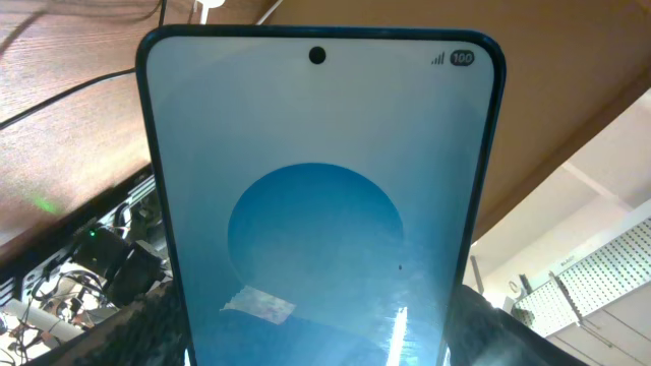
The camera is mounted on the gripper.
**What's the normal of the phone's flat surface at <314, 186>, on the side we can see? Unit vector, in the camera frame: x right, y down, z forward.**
x=-0.01, y=0.37, z=-0.93

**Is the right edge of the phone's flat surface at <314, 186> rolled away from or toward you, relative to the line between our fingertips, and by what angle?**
0 degrees

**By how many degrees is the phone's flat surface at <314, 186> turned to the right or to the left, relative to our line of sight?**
Left by 2 degrees

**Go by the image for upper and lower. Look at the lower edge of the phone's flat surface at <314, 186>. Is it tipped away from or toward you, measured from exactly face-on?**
Away

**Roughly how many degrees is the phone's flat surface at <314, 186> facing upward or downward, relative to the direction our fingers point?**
Up by 4 degrees

